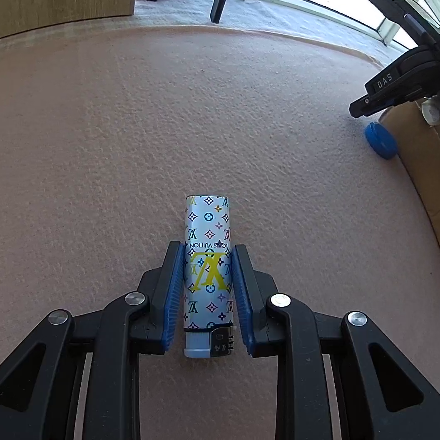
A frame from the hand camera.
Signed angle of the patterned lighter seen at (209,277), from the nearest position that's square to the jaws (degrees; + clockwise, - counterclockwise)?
-2

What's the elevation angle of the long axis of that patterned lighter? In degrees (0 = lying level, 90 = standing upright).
3°

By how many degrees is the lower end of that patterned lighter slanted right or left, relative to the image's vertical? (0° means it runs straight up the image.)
1° right

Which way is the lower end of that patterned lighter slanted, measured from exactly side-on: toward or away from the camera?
toward the camera

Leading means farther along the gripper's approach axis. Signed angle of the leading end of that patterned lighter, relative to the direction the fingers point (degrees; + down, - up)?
-46

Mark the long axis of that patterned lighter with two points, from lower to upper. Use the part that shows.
(211,357) and (207,195)

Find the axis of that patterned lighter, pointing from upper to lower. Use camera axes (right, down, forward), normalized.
x=0.04, y=0.94, z=-0.35

